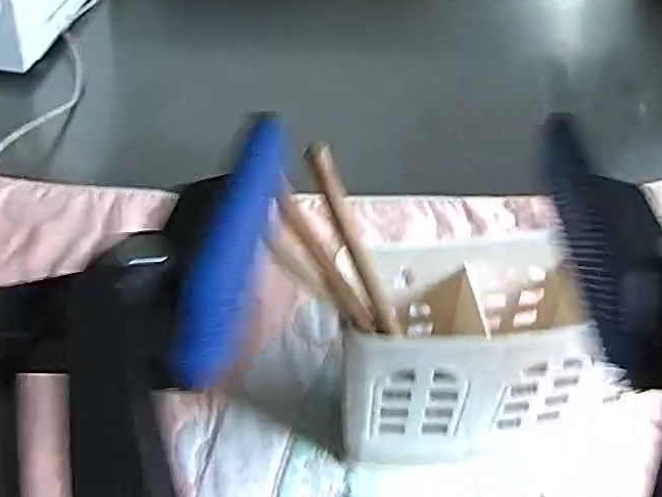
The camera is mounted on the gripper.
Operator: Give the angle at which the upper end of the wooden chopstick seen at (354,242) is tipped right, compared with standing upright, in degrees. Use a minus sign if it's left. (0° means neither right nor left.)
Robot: -18
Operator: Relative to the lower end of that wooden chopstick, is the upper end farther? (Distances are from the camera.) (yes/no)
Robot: No.
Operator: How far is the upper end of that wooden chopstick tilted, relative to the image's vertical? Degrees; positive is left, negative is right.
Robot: 23
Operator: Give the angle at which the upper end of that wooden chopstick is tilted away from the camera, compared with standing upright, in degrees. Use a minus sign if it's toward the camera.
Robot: -2
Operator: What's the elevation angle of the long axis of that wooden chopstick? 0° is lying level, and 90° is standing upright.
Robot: 72 degrees.
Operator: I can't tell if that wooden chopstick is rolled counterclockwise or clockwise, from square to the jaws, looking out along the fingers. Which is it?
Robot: Counterclockwise.
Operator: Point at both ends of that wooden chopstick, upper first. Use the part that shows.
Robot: (314,144) and (396,337)
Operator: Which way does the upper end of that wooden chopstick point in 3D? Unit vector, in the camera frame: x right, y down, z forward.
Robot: [-0.29, -0.68, -0.67]
